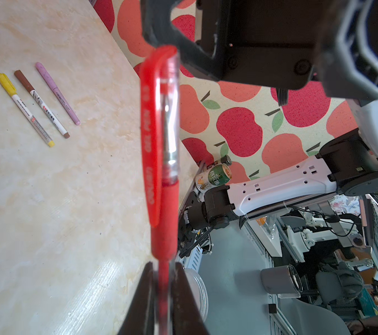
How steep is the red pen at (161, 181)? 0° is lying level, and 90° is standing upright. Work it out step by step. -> Ends: upper (158, 46); lower (166, 334)
Axis, lower to upper (right, down, forward): x=0.03, y=-0.92, z=-0.39
Up: x=0.78, y=-0.42, z=-0.47
Result: 36°
